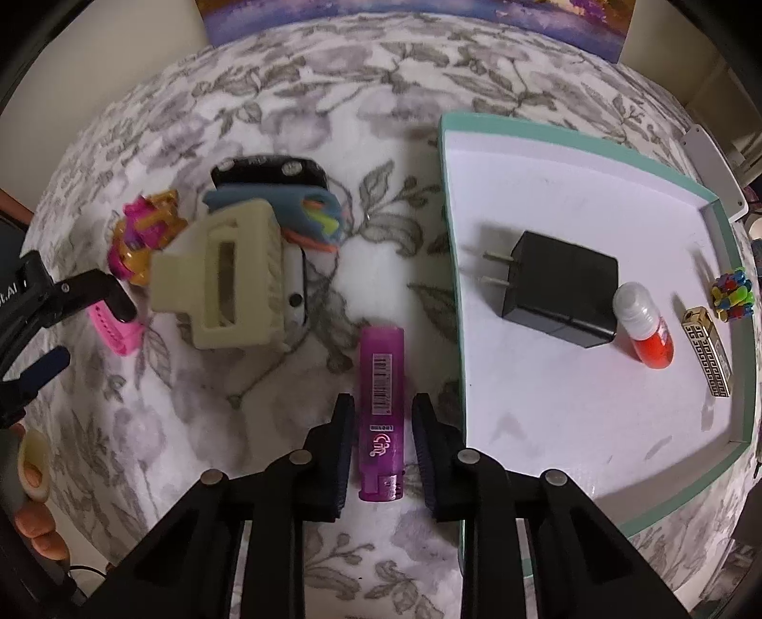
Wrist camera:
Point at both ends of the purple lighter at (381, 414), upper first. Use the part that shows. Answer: (380, 326) and (383, 501)
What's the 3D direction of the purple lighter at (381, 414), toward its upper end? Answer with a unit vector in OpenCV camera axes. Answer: x=-0.02, y=-0.98, z=0.21
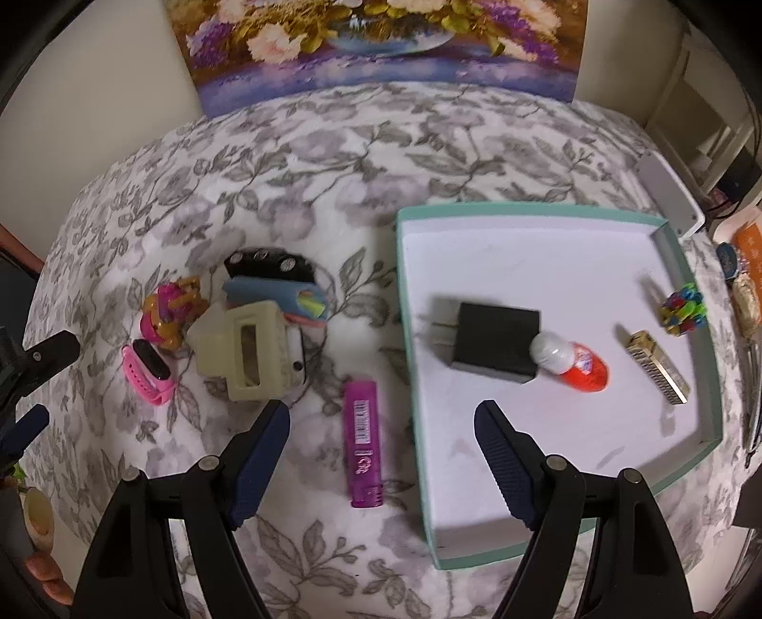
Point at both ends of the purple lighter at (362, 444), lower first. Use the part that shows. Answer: (364, 508) and (360, 379)
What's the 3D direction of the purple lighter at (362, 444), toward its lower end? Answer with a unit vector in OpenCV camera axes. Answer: x=0.04, y=0.92, z=-0.38
